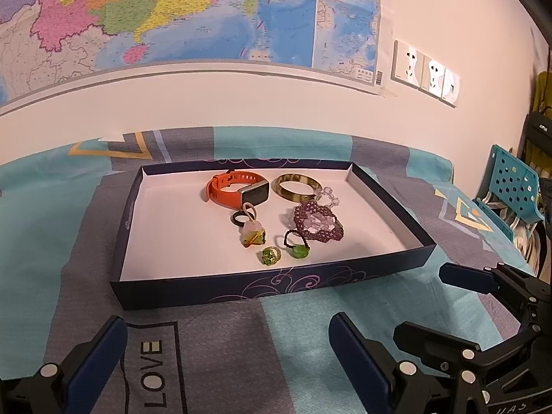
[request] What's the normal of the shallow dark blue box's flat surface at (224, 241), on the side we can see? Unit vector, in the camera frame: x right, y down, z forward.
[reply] [0.16, -0.82, -0.54]
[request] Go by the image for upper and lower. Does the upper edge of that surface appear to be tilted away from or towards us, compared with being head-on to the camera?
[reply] away from us
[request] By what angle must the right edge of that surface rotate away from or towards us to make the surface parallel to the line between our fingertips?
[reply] turn it 1 degree towards us
